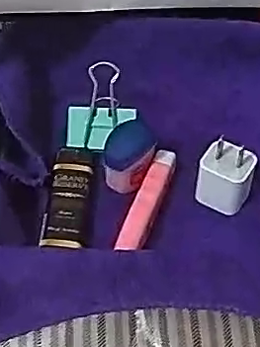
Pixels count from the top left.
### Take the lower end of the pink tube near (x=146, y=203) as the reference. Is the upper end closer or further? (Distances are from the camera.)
further

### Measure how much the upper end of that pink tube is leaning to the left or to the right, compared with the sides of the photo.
to the right by 23 degrees

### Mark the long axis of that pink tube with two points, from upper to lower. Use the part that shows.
(x=168, y=151) and (x=124, y=255)

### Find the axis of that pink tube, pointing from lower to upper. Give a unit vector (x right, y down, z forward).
x=0.32, y=-0.69, z=0.64

